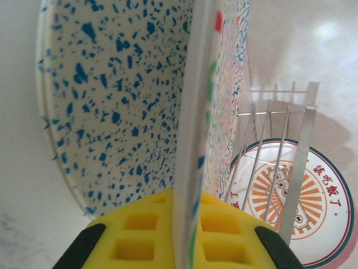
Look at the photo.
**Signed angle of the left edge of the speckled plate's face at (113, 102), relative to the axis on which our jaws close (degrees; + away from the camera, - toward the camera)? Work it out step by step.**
Normal (right, down, forward): [0.86, 0.18, -0.47]
Line between the fingertips: [1.00, 0.01, -0.01]
Result: -60

